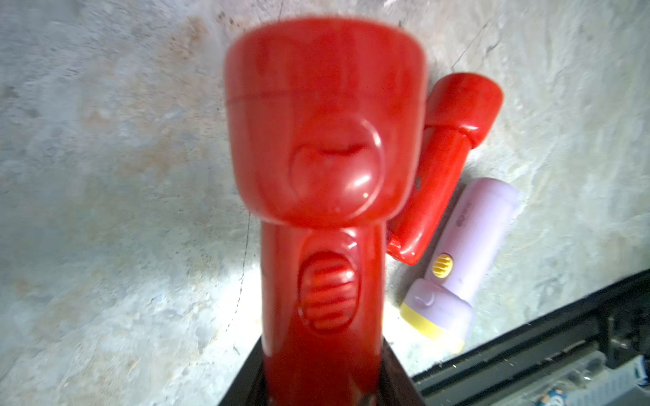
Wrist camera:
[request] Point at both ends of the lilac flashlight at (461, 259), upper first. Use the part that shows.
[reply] (499, 180) and (425, 336)
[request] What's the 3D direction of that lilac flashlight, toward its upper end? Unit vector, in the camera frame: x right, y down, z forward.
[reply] x=0.49, y=-0.87, z=0.09
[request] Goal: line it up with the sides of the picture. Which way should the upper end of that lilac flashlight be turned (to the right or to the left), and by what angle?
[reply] Turn it left by 25°
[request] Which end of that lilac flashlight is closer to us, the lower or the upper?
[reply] Lower
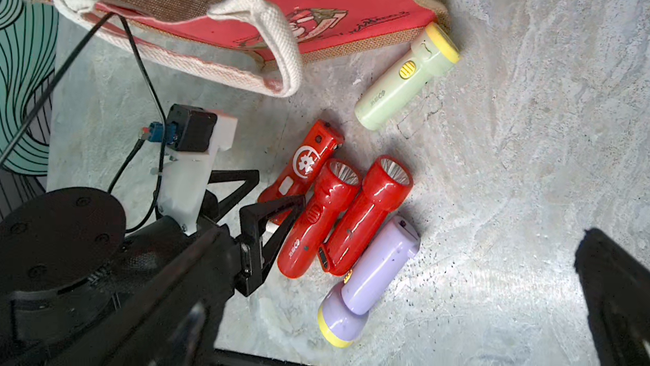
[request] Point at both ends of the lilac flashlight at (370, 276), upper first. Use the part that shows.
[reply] (410, 223) and (325, 338)
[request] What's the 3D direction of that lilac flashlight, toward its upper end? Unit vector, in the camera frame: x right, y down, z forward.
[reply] x=0.56, y=-0.71, z=-0.43
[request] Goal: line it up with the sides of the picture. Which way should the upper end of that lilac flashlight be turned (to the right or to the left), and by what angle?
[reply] Turn it left by 36°
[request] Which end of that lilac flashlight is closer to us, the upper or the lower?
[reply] Upper
